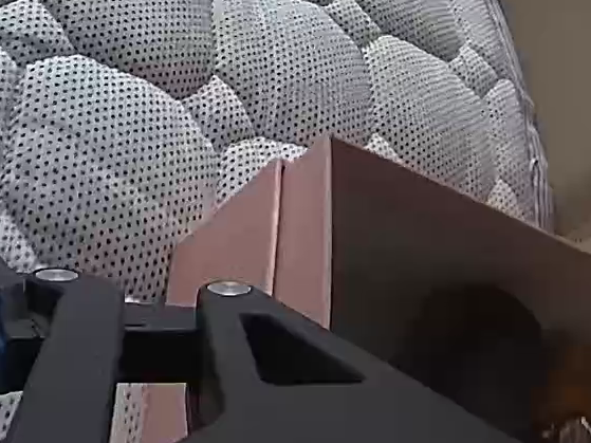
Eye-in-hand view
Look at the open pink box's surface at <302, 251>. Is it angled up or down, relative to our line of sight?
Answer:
Up
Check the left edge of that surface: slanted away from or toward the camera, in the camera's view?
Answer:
Away
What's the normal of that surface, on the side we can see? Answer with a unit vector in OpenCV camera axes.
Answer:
x=-0.77, y=-0.35, z=-0.53
